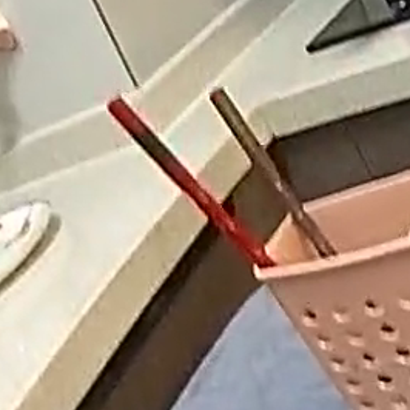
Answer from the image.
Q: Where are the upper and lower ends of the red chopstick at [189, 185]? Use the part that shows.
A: [110, 100] and [271, 268]
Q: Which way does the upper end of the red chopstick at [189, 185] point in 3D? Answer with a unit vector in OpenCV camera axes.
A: (-0.71, -0.69, -0.15)
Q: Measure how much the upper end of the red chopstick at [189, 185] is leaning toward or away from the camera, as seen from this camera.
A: 7° toward the camera
